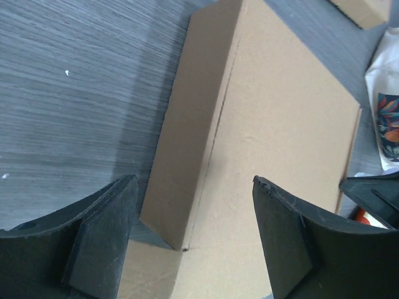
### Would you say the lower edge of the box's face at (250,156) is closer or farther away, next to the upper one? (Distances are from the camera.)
farther away

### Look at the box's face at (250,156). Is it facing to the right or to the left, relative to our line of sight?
right

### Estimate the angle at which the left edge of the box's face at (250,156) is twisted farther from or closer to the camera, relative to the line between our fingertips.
closer by 39 degrees

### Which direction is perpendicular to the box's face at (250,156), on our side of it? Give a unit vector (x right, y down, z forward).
(0.64, 0.13, -0.76)

